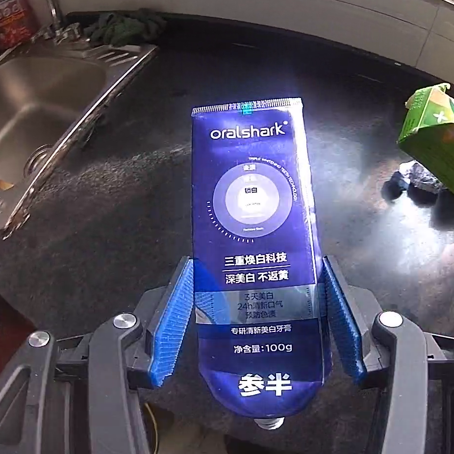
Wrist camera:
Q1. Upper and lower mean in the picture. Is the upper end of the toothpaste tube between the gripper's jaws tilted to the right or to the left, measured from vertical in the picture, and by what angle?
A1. left by 4°

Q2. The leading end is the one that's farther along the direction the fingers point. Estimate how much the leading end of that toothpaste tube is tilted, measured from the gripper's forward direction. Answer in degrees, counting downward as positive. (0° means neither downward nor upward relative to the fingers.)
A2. -54

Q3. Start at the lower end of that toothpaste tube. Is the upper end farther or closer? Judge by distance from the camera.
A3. farther

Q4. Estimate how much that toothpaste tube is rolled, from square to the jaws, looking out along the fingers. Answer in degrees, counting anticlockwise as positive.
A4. 4

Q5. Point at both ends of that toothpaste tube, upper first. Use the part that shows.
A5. x=247, y=100 and x=268, y=426

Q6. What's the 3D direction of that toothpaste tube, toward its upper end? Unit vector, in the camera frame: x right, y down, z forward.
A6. (-0.03, -0.97, 0.23)

